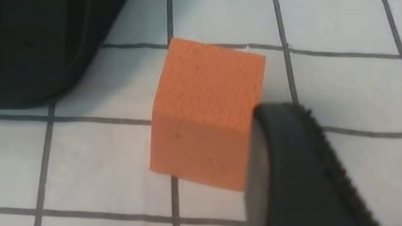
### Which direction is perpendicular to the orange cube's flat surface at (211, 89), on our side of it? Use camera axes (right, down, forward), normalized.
[0.05, -0.62, -0.78]

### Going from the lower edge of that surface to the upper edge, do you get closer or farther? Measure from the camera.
farther

